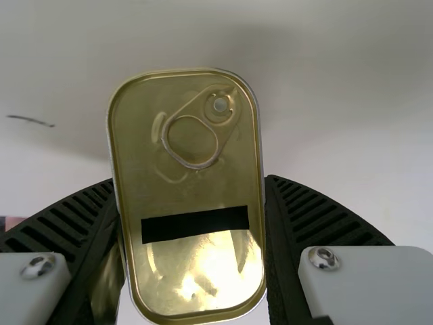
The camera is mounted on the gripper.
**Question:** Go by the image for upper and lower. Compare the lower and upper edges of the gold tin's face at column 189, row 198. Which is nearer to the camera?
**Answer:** Upper.

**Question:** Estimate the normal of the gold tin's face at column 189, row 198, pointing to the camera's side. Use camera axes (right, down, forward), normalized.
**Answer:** [0.13, 0.08, -0.99]

